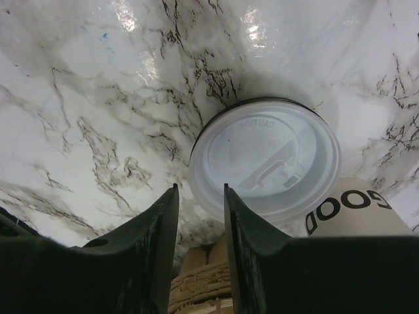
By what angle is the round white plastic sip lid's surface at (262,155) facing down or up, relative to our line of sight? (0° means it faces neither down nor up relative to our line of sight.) 35 degrees down
